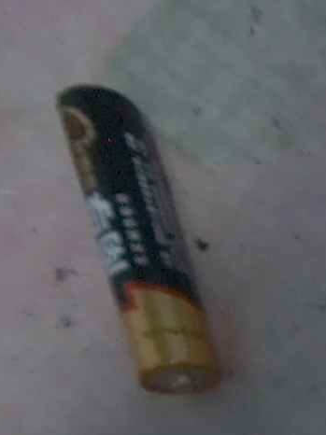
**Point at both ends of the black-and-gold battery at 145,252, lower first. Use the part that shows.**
184,393 and 98,86

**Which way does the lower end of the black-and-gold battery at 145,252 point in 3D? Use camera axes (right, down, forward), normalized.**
[0.09, 0.81, -0.58]

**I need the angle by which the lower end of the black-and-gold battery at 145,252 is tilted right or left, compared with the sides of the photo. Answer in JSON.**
{"direction": "right", "degrees": 16}

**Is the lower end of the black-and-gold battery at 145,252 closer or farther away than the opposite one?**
Closer.

